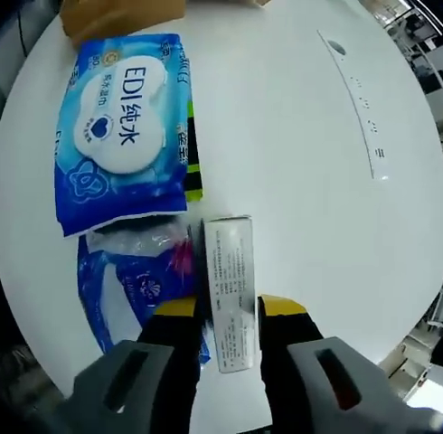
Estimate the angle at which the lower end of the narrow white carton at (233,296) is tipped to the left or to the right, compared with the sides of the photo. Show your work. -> Ends: lower (235,372); upper (230,218)
Result: To the right by 2 deg
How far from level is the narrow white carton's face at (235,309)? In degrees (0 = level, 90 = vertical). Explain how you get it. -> Normal (right, down, forward): [0.19, 0.01, -0.98]
Up: [0.15, 0.03, -0.99]
Result: 3 deg
